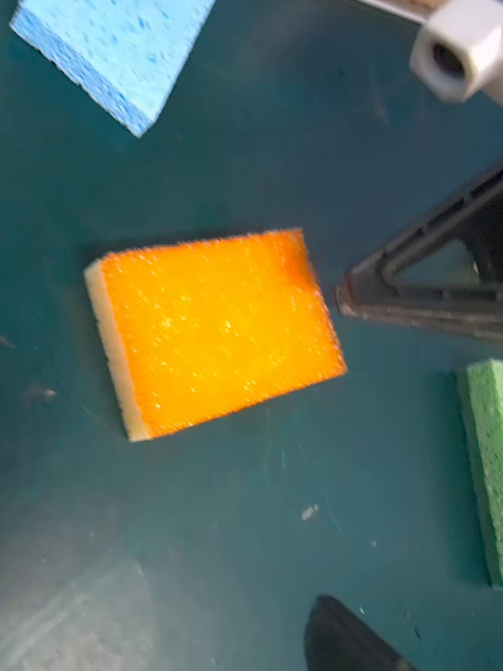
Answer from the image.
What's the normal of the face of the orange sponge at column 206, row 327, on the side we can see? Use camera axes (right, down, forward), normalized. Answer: x=0.68, y=-0.22, z=-0.70
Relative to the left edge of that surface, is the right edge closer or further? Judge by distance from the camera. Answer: further
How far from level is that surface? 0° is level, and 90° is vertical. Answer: 1°
